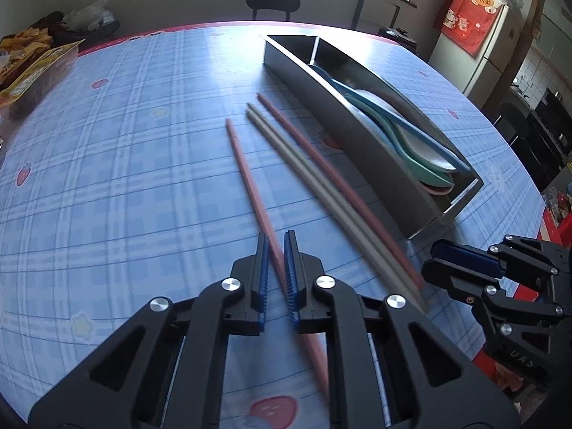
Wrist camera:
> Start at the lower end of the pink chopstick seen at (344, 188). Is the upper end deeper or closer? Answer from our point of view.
deeper
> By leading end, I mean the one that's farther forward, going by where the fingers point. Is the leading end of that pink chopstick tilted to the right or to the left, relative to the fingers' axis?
left
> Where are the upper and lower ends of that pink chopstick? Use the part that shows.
(256, 94) and (422, 288)
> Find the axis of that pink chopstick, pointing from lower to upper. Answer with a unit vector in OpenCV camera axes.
[-0.54, -0.77, 0.33]
